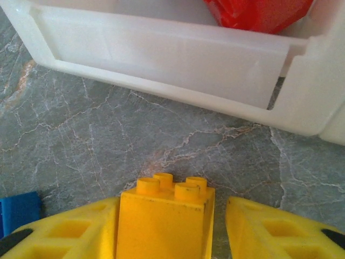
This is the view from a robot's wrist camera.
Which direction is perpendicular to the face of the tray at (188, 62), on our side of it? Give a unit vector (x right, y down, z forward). x=-0.43, y=0.57, z=-0.70
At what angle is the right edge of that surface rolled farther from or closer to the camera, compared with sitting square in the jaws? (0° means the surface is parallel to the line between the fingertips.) 25° closer
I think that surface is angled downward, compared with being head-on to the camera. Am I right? Yep
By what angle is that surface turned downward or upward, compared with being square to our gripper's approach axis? 12° down
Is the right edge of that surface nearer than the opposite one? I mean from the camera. Yep
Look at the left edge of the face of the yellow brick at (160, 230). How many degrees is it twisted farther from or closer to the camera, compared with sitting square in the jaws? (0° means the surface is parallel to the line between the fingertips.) 16° farther
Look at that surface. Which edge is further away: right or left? Left
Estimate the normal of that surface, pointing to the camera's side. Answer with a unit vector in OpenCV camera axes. x=-0.29, y=-0.08, z=-0.95
